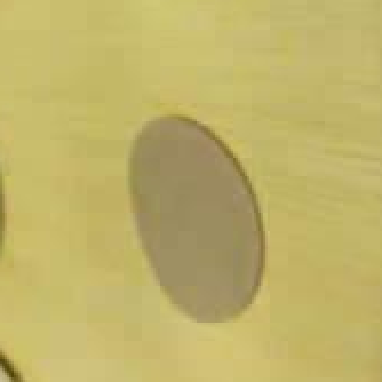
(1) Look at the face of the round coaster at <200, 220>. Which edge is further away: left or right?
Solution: the left edge
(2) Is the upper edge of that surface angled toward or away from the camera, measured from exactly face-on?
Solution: toward the camera
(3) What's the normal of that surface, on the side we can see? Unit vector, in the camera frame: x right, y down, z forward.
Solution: (-0.82, 0.22, -0.52)
